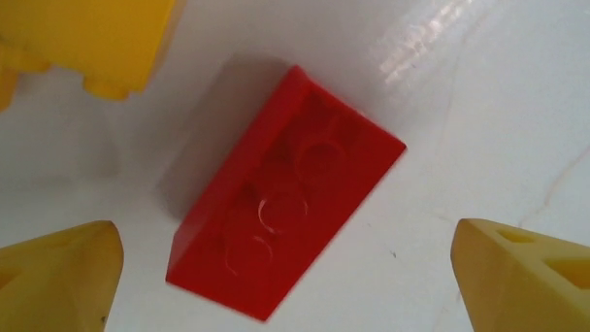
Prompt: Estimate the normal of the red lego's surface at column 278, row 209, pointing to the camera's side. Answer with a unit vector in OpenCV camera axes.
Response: x=0.16, y=0.45, z=-0.88

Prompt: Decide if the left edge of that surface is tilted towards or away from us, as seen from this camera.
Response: Towards us.

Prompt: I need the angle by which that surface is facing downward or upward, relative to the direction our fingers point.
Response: Upward by 9°.

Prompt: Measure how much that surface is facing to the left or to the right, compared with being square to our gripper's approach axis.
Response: To the right by 8°.

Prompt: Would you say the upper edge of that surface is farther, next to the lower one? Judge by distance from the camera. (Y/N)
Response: N

